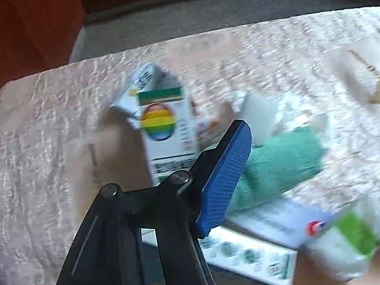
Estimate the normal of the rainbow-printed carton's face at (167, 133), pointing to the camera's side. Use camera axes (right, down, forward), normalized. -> x=-0.03, y=0.01, z=-1.00
